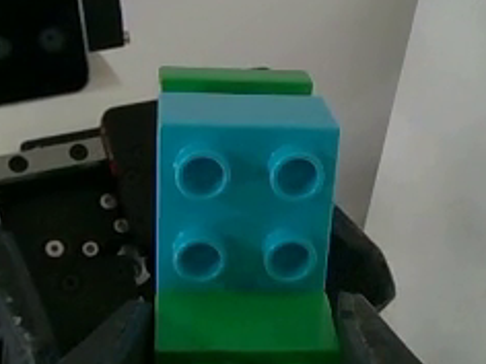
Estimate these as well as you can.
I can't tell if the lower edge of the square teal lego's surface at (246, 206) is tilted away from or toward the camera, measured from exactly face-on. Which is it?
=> Away.
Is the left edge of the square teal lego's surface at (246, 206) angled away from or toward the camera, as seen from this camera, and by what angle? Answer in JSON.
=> {"direction": "toward", "degrees": 1}
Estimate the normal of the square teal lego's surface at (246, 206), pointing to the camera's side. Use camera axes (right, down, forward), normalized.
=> [0.01, 0.31, -0.95]
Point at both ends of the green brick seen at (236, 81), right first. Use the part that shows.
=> (312, 83) and (159, 80)
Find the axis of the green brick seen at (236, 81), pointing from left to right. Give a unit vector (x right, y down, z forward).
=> [1.00, 0.01, 0.01]
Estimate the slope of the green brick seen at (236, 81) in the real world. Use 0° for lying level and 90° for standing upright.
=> 79 deg.
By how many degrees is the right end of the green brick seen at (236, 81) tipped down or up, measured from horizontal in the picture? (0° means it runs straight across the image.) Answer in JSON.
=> {"direction": "down", "degrees": 1}
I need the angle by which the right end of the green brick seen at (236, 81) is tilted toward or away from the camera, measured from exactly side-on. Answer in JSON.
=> {"direction": "none", "degrees": 0}
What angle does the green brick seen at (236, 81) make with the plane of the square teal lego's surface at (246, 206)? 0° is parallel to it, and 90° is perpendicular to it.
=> 0 deg.
